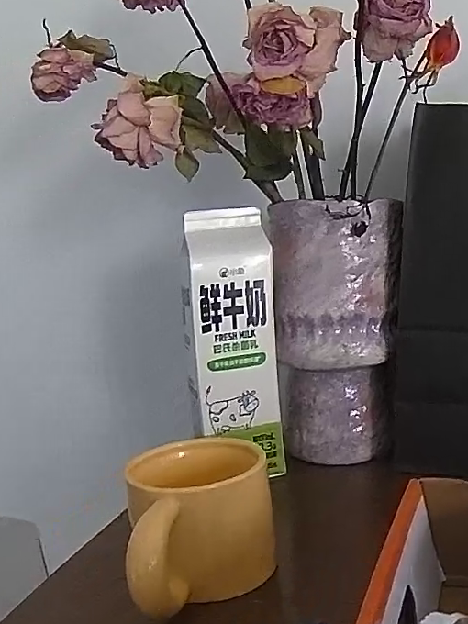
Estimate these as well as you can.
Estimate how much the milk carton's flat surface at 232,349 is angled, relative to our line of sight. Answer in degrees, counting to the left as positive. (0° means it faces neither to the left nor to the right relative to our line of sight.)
-13
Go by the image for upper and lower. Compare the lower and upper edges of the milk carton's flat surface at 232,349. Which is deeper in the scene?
lower
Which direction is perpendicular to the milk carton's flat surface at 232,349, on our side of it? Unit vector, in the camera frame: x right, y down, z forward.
(0.21, 0.09, -0.97)
